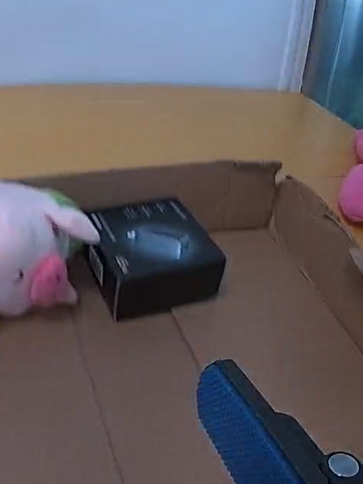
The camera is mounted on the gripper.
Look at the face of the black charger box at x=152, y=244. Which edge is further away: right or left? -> right
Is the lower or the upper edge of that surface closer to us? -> lower
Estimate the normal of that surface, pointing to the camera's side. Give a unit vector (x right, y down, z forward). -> x=0.16, y=-0.79, z=-0.59
